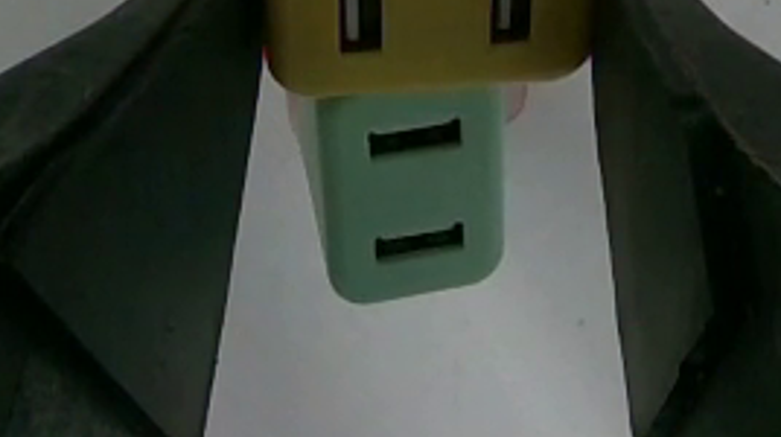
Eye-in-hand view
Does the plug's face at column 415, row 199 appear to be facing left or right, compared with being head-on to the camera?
Right.
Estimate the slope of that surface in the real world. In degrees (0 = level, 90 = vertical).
1 deg.
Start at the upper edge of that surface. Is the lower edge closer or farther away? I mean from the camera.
Farther away.
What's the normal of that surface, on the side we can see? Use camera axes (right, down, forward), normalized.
(0.15, 0.67, -0.73)
